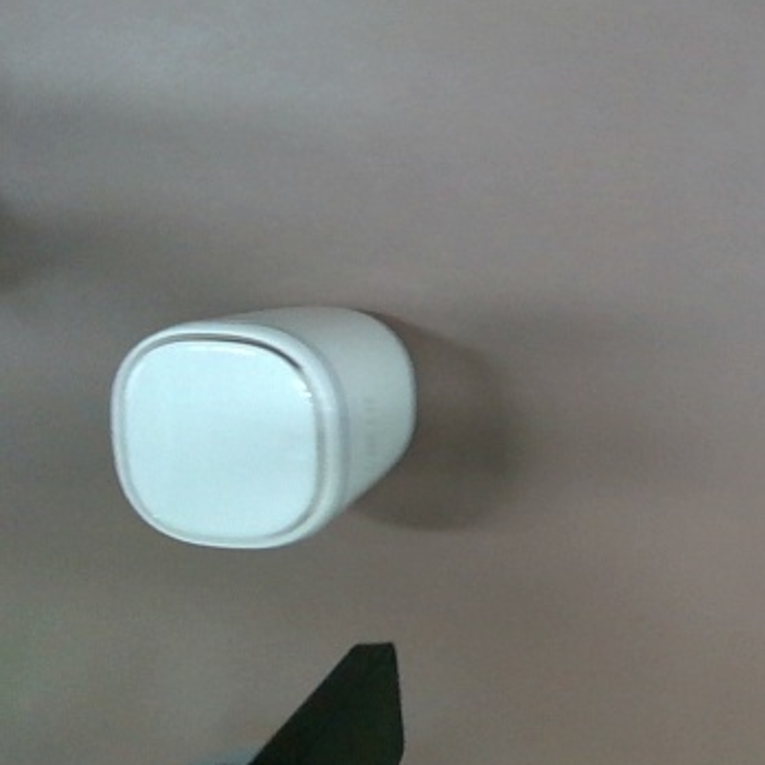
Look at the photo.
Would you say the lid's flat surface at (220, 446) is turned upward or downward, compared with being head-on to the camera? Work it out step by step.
Normal (right, down, forward): (-0.40, 0.21, -0.89)
Result: Downward
